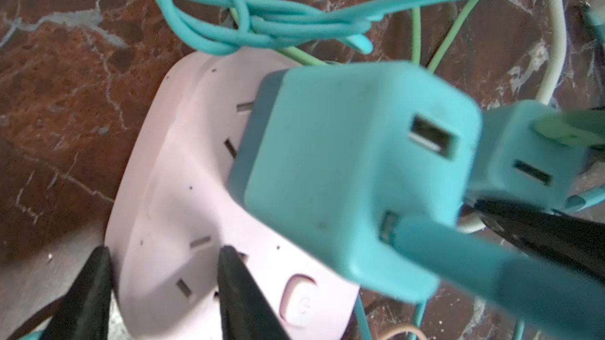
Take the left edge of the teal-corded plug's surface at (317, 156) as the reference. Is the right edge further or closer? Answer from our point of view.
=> Closer.
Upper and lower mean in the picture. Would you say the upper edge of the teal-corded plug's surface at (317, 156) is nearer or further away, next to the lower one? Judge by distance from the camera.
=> Further away.
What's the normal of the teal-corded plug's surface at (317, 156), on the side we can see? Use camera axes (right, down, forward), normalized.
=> [-0.68, -0.26, -0.69]
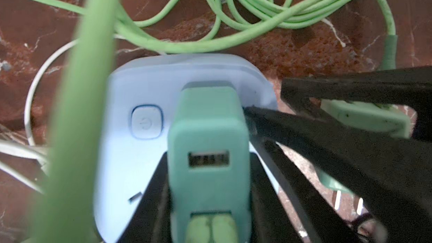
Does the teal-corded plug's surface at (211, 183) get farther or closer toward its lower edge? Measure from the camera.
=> Farther.
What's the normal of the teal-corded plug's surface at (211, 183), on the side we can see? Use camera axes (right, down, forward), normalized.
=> [0.03, 0.35, -0.94]
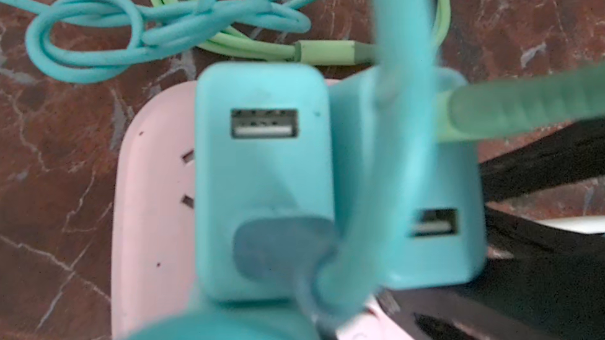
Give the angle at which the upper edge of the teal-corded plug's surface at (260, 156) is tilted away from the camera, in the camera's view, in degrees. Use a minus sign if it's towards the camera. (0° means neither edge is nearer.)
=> 4
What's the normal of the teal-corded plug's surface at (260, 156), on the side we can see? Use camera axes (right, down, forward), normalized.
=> [0.24, -0.03, -0.97]
